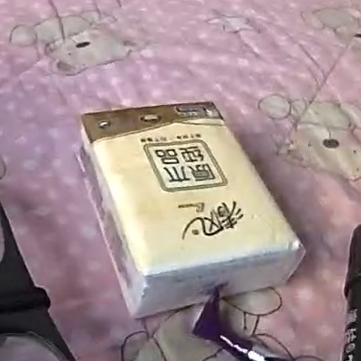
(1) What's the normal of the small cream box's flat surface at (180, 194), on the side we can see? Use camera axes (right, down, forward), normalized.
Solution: [0.18, -0.70, -0.69]
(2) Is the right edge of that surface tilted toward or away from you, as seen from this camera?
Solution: away
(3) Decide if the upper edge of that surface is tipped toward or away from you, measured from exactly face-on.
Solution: away
